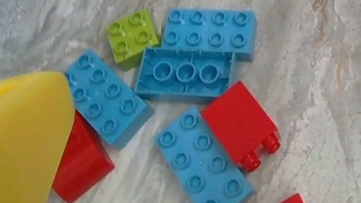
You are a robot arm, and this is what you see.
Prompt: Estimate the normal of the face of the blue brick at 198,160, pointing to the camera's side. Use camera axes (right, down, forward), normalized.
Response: [-0.28, -0.25, -0.93]

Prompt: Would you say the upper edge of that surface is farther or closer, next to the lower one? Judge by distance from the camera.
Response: Farther

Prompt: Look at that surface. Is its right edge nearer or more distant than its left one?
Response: Nearer

